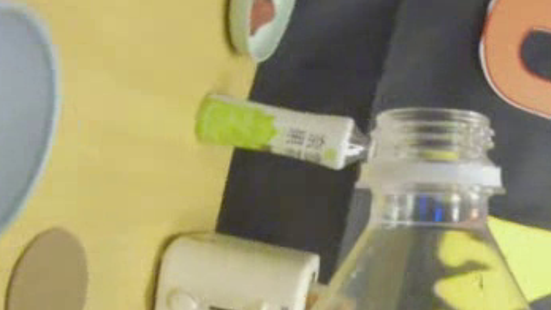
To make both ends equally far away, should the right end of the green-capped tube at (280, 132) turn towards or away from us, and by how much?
turn it 5 deg away from us
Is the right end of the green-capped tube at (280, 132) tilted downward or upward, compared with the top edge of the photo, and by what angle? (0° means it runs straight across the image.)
12 deg downward
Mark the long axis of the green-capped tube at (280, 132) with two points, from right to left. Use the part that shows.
(365, 150) and (195, 115)
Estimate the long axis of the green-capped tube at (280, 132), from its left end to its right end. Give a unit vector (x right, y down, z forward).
[0.97, 0.24, -0.08]
